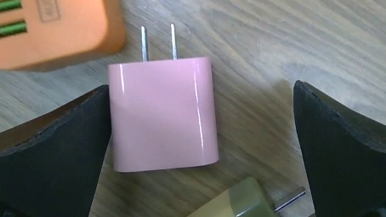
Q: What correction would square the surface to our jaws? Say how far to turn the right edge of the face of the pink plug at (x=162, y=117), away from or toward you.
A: Turn it toward me by 4 deg
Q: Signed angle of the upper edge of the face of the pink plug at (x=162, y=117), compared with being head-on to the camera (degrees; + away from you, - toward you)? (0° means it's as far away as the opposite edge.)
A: -6
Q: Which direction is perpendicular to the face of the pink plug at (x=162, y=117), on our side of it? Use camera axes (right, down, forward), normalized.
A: [-0.01, 0.08, -1.00]
